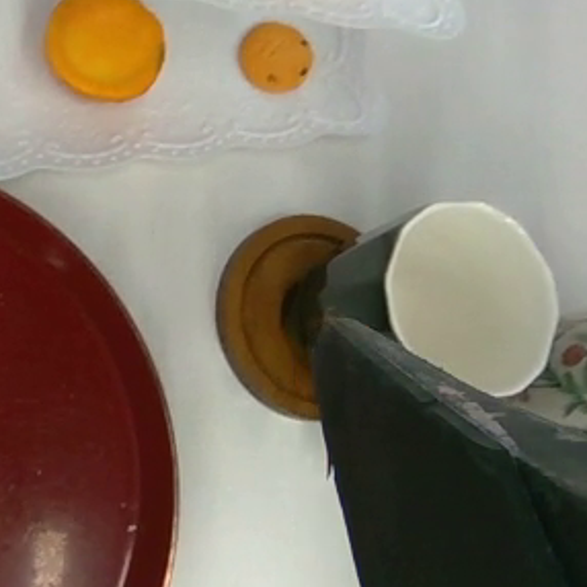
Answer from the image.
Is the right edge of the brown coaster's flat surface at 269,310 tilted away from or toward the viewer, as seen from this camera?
Away.

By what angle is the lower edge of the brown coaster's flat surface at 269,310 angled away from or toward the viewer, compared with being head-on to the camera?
Toward by 11 degrees.

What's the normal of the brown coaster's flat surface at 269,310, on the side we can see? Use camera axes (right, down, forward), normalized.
[0.46, -0.19, -0.87]

